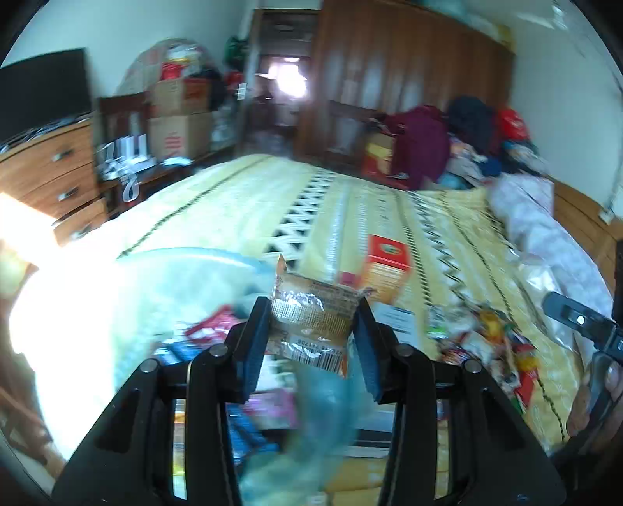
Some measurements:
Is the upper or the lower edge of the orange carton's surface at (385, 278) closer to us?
Upper.
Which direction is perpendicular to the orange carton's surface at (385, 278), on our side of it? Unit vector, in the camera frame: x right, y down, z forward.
x=-0.19, y=0.51, z=-0.84
